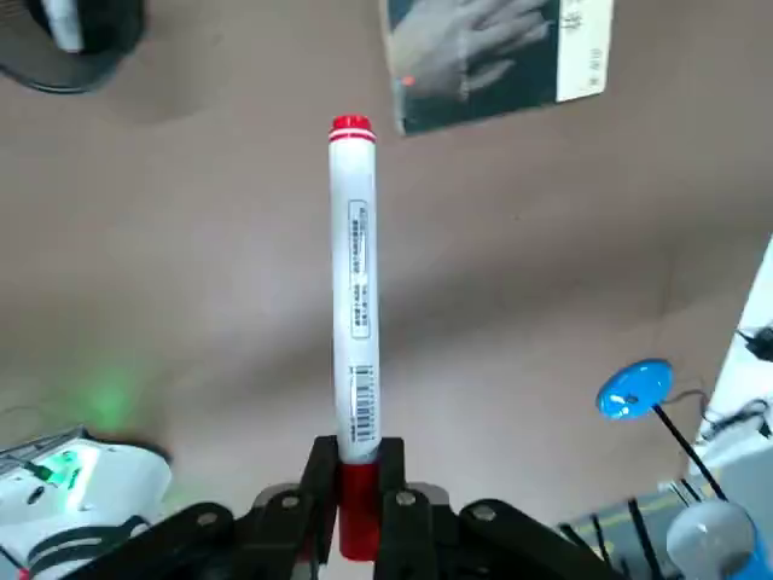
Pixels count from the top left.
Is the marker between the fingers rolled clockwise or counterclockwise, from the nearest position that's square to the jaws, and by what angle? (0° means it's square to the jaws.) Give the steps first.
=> Ends: upper 351,115; lower 360,560
Axis, lower to upper (right, down, forward): [-0.02, -1.00, 0.07]
Fingers: [0.01, -0.11, 0.99]
Result: 1° CCW
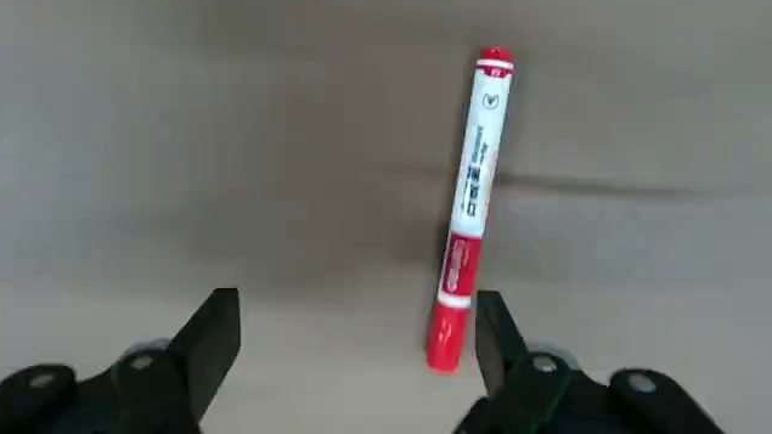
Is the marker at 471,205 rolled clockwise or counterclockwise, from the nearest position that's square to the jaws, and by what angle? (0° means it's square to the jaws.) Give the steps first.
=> Ends: lower 442,371; upper 497,47
Axis, upper to lower (right, down, forward): [-0.14, 0.95, 0.29]
Fingers: [0.02, -0.27, 0.96]
Result: 8° CW
